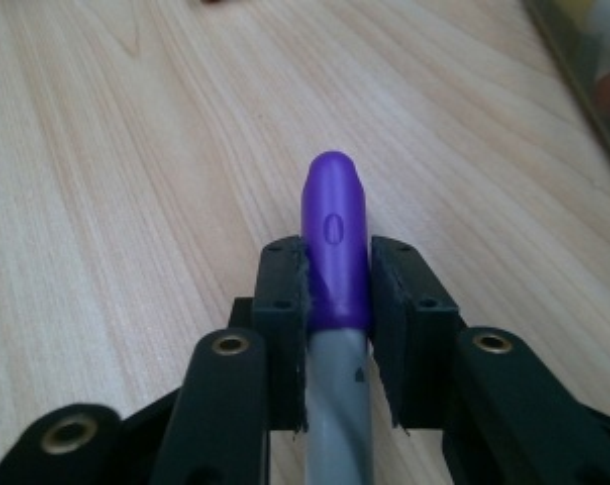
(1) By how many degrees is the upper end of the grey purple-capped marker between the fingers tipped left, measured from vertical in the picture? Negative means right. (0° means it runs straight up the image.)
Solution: 3
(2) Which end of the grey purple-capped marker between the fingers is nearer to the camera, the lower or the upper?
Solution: lower
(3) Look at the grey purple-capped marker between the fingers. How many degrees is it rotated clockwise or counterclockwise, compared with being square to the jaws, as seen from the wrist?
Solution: counterclockwise by 2°
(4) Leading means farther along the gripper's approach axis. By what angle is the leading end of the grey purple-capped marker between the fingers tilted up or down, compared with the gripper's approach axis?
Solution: up by 47°
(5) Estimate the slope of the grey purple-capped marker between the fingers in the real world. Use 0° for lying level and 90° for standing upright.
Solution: 3°
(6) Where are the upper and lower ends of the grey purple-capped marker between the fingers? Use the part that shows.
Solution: x=331, y=152 and x=342, y=331
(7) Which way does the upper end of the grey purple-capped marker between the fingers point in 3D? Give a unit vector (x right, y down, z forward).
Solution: (-0.02, -0.91, 0.42)
